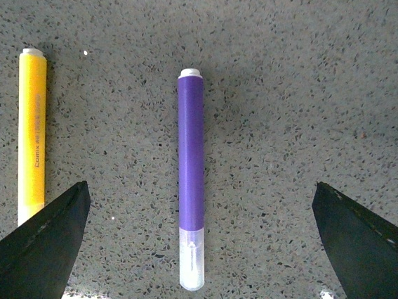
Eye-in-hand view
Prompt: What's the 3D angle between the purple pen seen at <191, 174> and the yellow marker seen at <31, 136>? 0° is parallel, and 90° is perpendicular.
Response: 1 degree

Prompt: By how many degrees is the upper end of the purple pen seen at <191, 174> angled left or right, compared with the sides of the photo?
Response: 1 degree left

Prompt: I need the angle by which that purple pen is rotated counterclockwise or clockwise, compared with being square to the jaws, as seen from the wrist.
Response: 2 degrees counterclockwise

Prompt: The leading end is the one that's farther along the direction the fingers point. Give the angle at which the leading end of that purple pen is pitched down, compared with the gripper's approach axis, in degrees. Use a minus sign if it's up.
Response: -57

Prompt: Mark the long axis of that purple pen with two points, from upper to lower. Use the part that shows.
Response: <189, 69> and <192, 290>

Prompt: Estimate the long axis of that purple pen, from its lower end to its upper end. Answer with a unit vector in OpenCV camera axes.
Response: (-0.01, -1.00, -0.01)

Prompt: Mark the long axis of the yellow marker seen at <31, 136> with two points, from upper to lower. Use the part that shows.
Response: <32, 48> and <32, 224>

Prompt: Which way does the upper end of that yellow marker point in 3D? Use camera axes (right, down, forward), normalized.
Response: (-0.01, -1.00, -0.03)

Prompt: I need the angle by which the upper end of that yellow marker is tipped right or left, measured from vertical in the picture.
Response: 0 degrees

